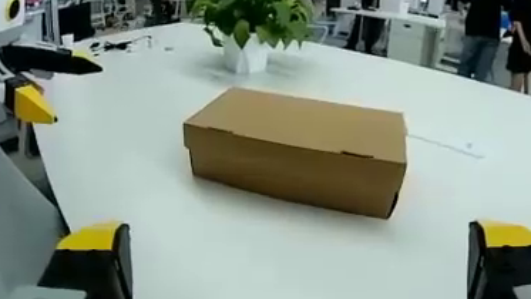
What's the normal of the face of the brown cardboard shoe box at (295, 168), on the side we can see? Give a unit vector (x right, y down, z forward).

[-0.37, 0.51, -0.78]

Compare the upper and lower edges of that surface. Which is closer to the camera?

Upper

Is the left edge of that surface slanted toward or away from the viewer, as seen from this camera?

Away

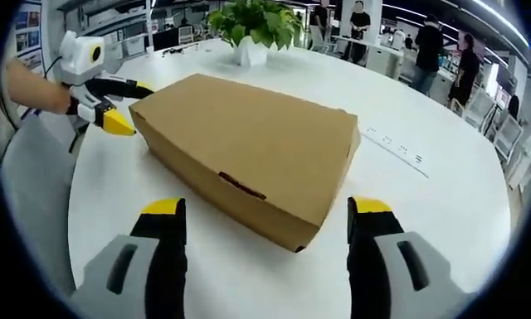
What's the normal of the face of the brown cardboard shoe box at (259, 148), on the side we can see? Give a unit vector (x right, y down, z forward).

[0.02, -0.70, -0.71]

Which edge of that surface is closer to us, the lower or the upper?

Lower

